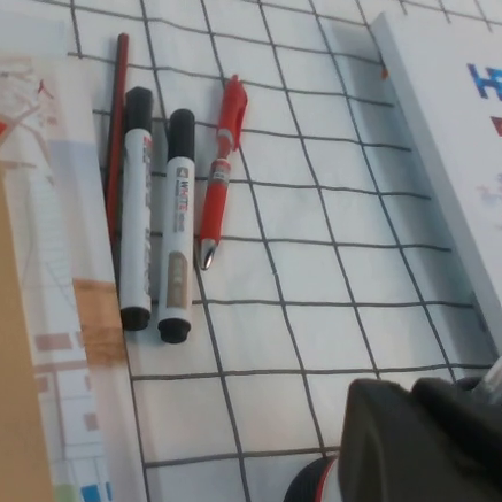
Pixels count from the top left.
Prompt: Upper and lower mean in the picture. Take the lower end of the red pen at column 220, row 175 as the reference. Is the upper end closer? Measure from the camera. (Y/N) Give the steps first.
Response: Ends: upper column 239, row 75; lower column 202, row 269
Axis, lower to upper (right, down, forward): (0.11, -0.79, 0.61)
Result: N

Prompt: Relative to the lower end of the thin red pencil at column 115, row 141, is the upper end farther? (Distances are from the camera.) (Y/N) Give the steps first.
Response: Ends: upper column 122, row 33; lower column 108, row 242
Axis, lower to upper (right, down, forward): (-0.05, -0.83, 0.55)
Result: Y

